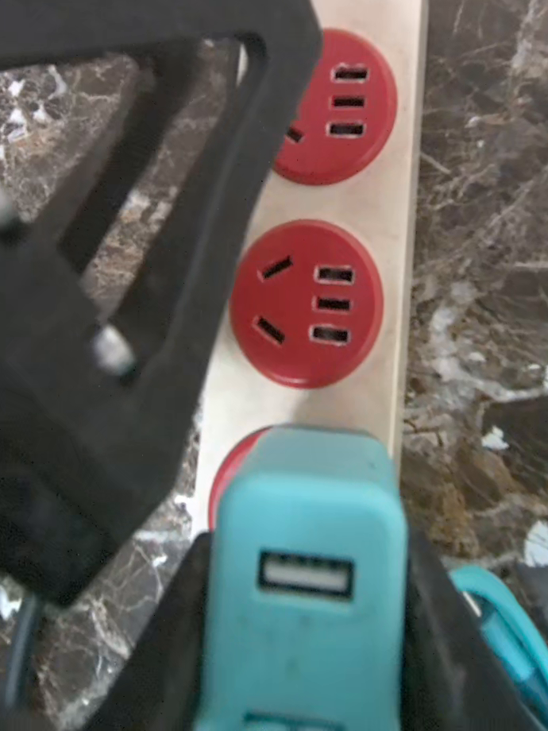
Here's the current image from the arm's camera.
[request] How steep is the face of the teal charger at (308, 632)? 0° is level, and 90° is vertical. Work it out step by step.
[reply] Normal (right, down, forward): (-0.11, 0.06, -0.99)
Up: (-0.32, 0.04, -0.95)
Result: 12 degrees
